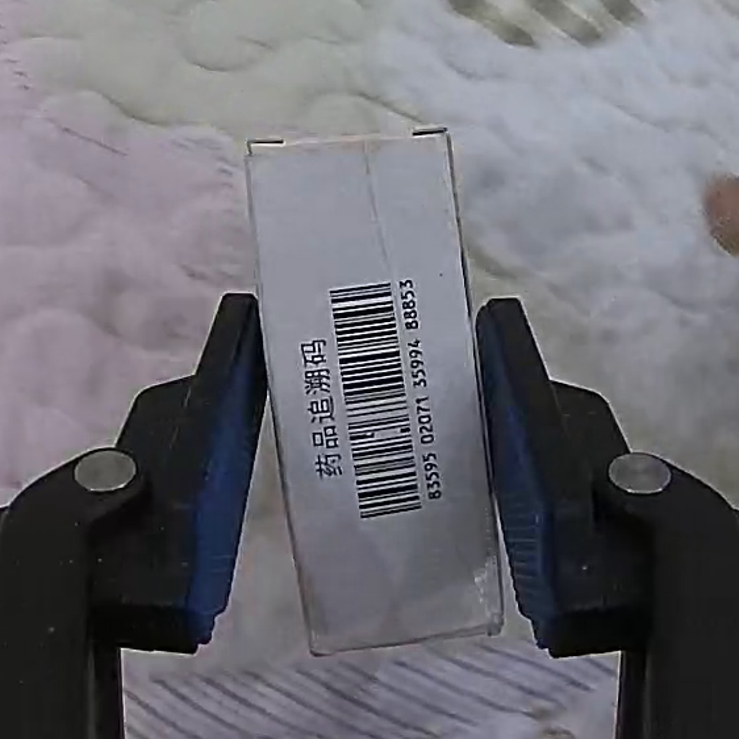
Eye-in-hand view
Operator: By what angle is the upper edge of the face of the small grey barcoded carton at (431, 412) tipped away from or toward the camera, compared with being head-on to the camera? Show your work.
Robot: Normal (right, down, forward): [0.07, 0.08, -0.99]
Result: 8 degrees toward the camera
